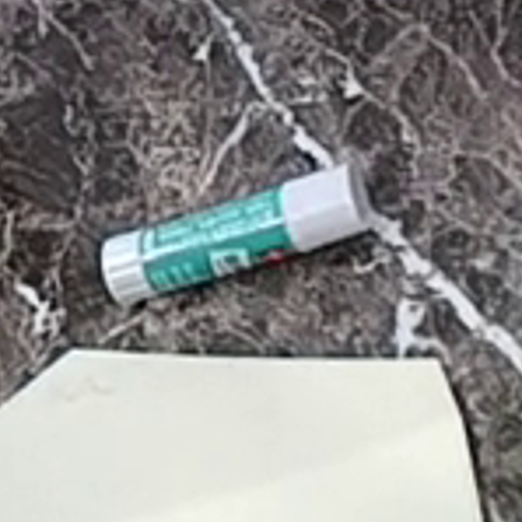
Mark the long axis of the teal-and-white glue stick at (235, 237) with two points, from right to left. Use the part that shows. (365, 195) and (104, 275)
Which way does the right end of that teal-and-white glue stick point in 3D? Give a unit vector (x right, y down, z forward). [0.92, -0.26, -0.29]
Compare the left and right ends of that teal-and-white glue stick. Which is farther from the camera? The left end
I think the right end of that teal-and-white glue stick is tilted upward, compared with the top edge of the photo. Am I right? Yes
